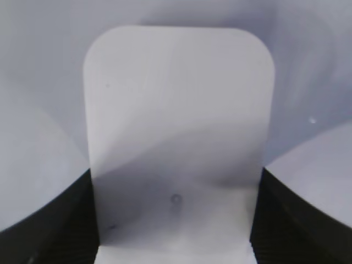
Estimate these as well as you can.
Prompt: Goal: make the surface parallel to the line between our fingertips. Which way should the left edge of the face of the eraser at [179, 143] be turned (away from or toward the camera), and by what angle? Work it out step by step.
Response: Normal (right, down, forward): (0.00, 0.37, -0.93)
Line between the fingertips: (1.00, -0.01, 0.02)
Result: turn it 1° toward the camera

